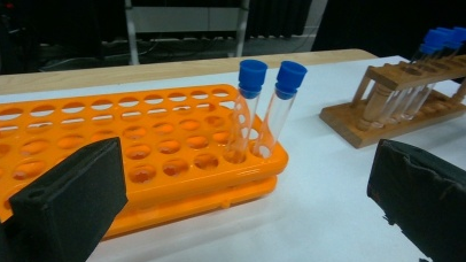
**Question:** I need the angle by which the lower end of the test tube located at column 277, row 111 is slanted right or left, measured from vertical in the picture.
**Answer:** 22 degrees left

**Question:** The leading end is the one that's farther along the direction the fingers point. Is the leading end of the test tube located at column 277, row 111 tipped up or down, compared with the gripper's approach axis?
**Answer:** down

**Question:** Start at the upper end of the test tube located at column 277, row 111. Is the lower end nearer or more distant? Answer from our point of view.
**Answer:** more distant

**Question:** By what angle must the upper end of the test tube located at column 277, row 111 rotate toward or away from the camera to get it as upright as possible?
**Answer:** turn it 4 degrees away from the camera

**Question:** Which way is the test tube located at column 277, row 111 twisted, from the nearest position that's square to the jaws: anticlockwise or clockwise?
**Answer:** clockwise

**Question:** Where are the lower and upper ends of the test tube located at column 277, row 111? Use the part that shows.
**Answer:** column 259, row 156 and column 296, row 63

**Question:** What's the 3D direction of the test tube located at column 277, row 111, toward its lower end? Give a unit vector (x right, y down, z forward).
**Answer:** x=-0.18, y=0.71, z=0.68

